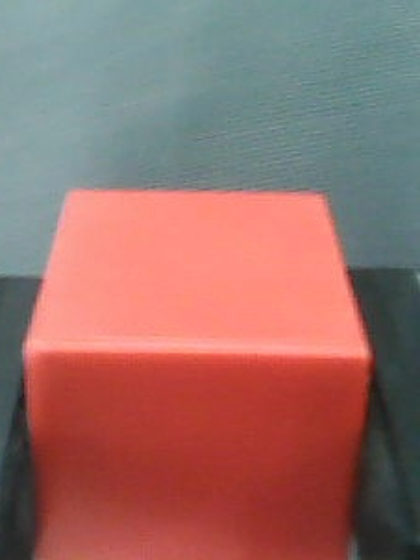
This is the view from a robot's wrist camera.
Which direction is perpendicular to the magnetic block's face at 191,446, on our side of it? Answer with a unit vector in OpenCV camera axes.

(0.00, 0.56, -0.83)

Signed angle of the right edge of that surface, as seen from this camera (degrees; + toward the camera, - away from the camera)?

1

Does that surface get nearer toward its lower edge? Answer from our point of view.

No

